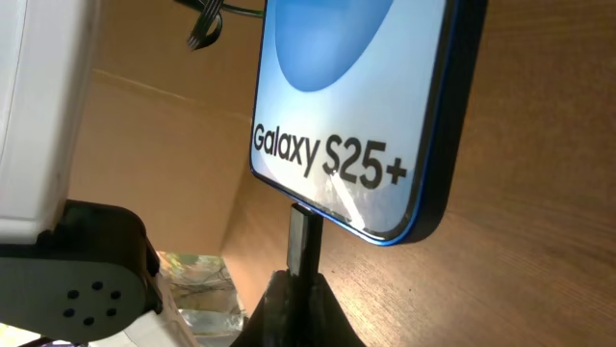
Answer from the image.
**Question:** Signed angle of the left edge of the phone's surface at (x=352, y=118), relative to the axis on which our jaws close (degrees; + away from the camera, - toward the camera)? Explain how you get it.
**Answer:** Normal (right, down, forward): (-0.80, -0.07, -0.60)
Line between the fingertips: (1.00, 0.01, 0.00)
Result: 53

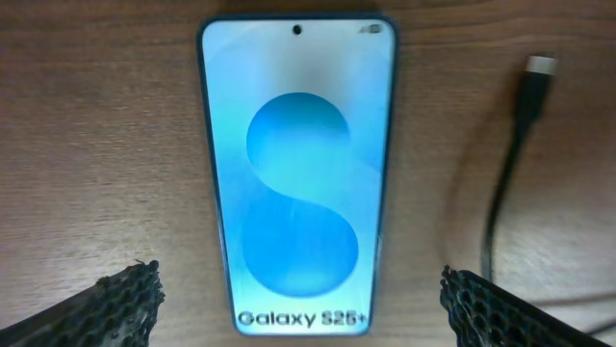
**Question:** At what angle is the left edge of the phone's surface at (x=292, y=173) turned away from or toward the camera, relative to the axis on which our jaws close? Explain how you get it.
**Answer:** Normal (right, down, forward): (0.00, 0.36, -0.93)
Line between the fingertips: (1.00, 0.01, 0.00)
Result: 0 degrees

